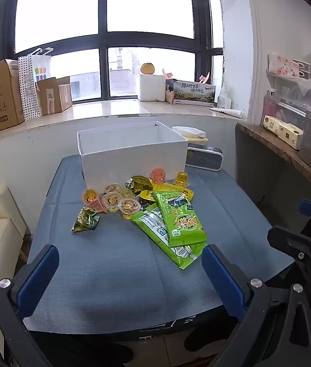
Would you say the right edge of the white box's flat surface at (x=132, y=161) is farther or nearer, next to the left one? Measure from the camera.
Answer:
Farther.
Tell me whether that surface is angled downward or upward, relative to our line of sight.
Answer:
Downward.
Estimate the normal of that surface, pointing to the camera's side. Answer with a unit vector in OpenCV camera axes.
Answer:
(0.40, 0.53, -0.74)
